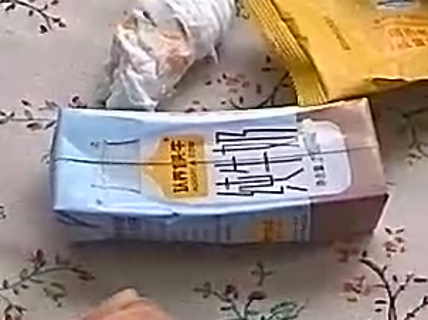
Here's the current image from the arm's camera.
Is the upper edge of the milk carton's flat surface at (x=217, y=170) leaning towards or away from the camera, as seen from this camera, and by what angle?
away from the camera by 25 degrees
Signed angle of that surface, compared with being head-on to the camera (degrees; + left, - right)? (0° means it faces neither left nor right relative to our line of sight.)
0
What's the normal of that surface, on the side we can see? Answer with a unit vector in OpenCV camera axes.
x=0.00, y=-0.43, z=-0.90
